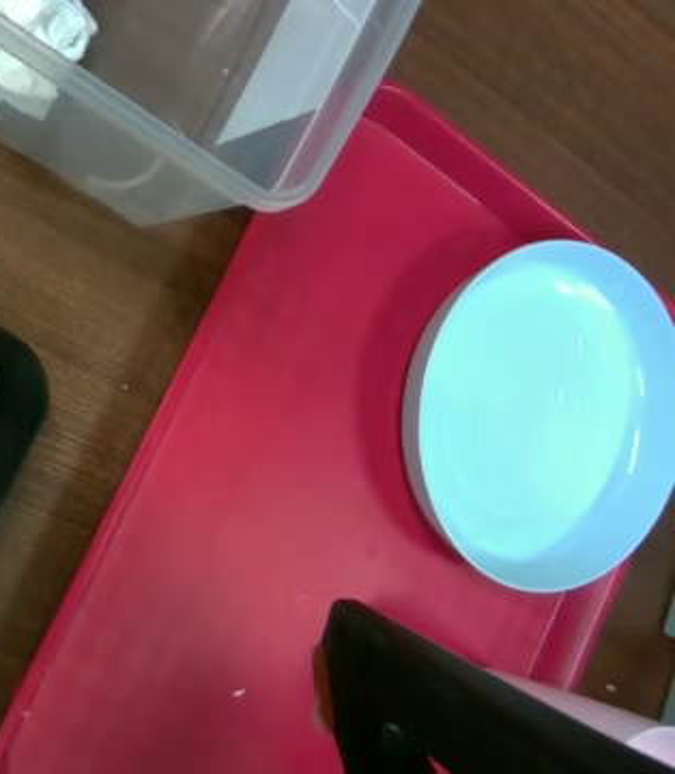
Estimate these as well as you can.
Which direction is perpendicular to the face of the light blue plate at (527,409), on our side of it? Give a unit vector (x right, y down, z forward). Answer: [0.65, 0.03, -0.76]
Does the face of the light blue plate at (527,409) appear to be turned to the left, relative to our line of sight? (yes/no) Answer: no
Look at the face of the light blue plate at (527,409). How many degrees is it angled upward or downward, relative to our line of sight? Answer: downward by 5 deg
